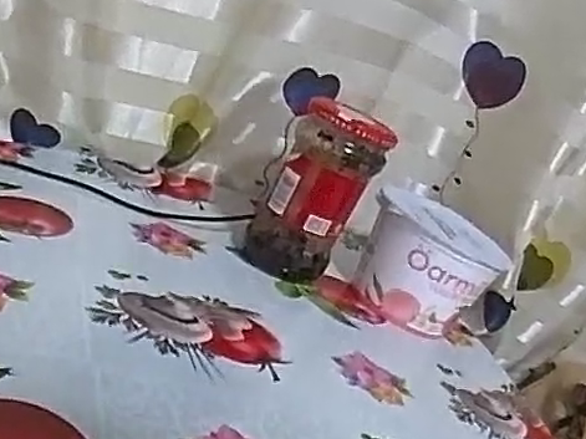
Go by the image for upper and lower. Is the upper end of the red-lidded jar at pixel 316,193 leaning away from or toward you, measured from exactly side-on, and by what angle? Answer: Toward me by 14°
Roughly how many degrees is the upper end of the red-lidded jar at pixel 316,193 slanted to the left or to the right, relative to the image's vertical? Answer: To the right by 29°
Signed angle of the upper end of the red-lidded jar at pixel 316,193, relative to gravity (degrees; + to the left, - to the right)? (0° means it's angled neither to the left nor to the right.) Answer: -2
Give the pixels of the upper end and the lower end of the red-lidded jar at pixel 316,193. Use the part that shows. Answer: 362,112 and 271,275
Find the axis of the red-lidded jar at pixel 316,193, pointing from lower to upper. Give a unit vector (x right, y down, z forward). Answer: [0.44, -0.85, -0.28]
